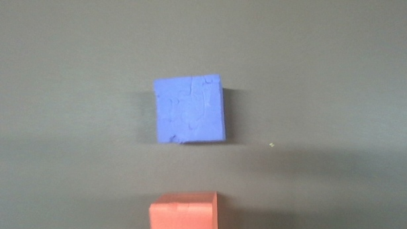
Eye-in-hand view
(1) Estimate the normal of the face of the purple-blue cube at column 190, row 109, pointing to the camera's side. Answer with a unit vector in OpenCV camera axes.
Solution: x=-0.11, y=-0.08, z=-0.99
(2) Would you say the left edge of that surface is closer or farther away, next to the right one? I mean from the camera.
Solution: Farther away.
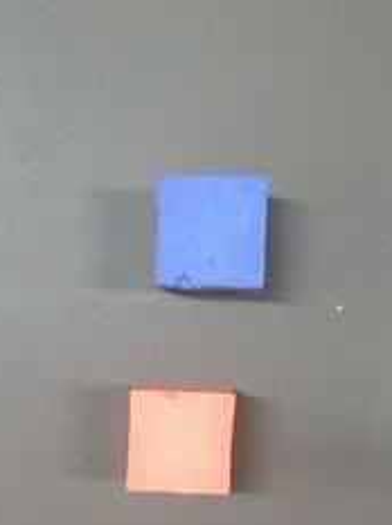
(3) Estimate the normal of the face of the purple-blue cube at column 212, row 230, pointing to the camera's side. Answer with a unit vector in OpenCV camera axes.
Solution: x=0.00, y=-0.07, z=-1.00
